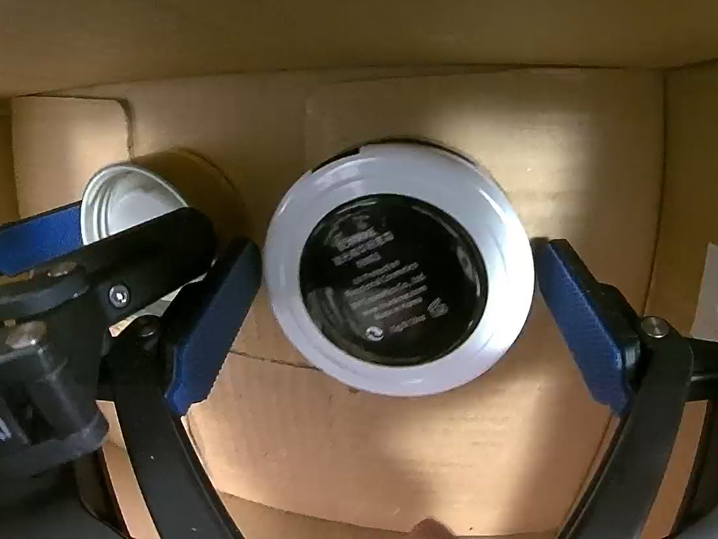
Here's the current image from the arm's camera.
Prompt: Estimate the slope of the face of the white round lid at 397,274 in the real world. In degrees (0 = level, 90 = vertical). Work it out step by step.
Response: Normal (right, down, forward): x=-0.21, y=0.34, z=-0.92
Up: x=-0.23, y=0.35, z=-0.91
Result: 1 degree

